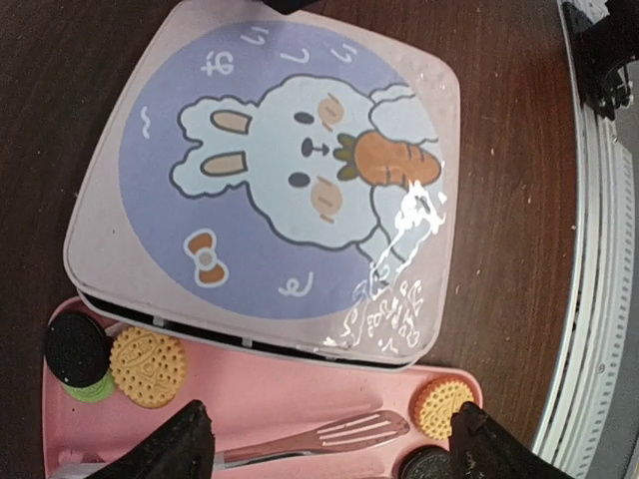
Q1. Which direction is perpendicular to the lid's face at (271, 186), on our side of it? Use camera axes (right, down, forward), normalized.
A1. x=0.19, y=-0.17, z=-0.97

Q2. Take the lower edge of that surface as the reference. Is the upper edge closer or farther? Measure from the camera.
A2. farther

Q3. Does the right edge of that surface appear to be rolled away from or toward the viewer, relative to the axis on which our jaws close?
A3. away from the viewer

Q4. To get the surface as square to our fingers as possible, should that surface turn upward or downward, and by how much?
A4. turn it 33 degrees downward

